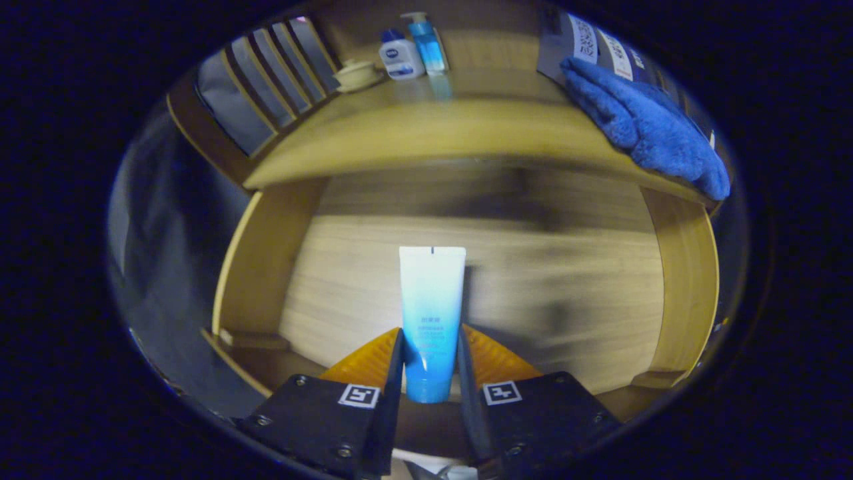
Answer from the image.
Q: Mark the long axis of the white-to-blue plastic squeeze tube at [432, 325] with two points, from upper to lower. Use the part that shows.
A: [437, 246] and [427, 402]
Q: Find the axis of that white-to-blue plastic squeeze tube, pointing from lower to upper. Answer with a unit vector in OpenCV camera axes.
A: [0.05, -1.00, 0.08]
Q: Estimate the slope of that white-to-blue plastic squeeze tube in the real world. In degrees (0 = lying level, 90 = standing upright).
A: 17 degrees
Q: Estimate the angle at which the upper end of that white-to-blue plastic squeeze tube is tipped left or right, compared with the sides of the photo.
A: 4 degrees right
